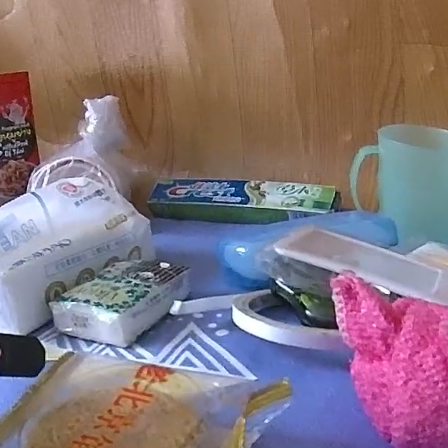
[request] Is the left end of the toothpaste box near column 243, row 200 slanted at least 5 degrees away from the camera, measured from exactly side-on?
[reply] Yes.
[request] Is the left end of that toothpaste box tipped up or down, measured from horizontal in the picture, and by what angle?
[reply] Up by 1 degree.
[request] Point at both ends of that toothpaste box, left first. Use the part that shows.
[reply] column 147, row 201 and column 338, row 204
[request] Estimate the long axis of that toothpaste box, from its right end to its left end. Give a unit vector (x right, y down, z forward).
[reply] (-0.93, -0.02, 0.38)
